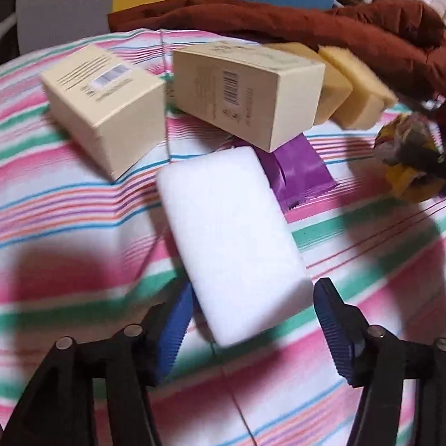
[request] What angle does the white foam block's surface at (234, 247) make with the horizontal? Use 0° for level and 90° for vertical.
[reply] 15°
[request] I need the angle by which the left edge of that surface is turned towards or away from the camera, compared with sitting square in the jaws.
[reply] 12° towards
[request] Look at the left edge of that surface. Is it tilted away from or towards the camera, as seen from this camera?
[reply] towards
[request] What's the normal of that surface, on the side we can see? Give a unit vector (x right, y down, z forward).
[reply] [0.11, -0.19, -0.98]
